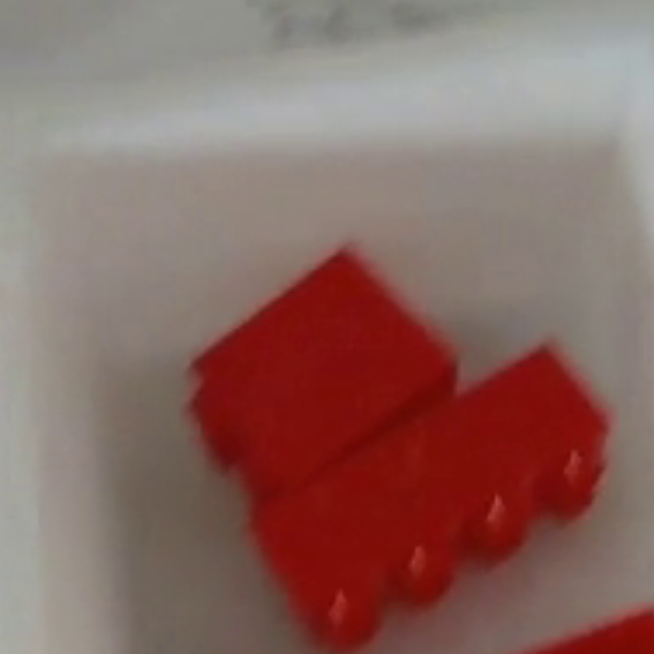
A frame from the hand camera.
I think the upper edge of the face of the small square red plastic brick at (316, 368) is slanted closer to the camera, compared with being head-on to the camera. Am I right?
No.

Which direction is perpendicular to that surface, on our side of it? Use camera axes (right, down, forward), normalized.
x=-0.12, y=-0.41, z=-0.91

